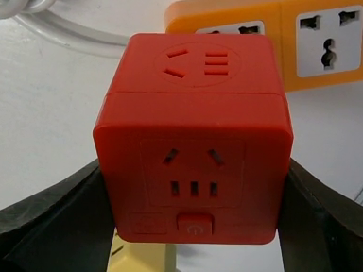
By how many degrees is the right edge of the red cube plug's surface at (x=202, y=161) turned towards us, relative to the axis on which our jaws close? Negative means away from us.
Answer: 0
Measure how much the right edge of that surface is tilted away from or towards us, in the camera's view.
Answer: 2 degrees towards
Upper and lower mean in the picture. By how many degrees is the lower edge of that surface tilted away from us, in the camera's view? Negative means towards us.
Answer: 41
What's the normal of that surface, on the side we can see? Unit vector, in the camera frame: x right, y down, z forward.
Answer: (-0.07, 0.60, -0.80)
